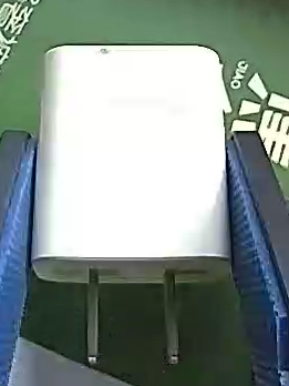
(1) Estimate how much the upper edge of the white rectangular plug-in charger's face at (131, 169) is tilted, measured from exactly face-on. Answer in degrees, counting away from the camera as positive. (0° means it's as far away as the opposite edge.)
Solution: 17
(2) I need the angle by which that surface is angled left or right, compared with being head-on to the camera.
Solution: 0°
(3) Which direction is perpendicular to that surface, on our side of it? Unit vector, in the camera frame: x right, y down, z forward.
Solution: [0.02, -0.25, -0.97]
